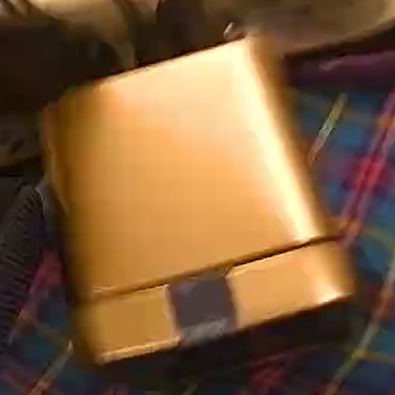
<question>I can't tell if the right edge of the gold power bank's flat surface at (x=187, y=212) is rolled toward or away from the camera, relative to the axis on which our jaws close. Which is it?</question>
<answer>Toward.</answer>
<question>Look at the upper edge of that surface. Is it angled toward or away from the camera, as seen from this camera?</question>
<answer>Away.</answer>
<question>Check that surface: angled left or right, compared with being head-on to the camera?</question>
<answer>Left.</answer>
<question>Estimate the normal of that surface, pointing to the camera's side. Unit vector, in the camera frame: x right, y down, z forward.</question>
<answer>x=-0.19, y=-0.32, z=-0.93</answer>
